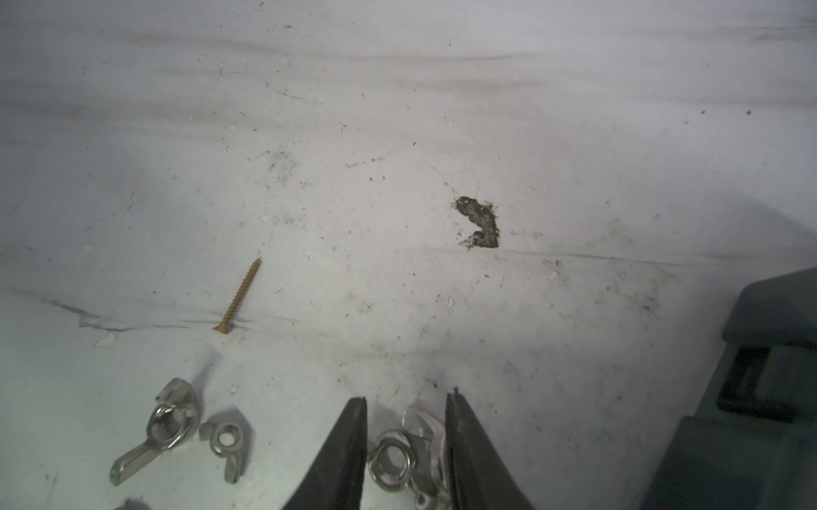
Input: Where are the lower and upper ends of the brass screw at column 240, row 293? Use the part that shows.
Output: column 219, row 332 and column 260, row 257
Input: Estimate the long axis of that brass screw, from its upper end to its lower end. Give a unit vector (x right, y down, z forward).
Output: x=-0.32, y=0.88, z=-0.36
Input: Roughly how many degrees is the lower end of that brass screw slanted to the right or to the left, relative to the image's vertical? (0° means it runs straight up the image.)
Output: 28 deg left
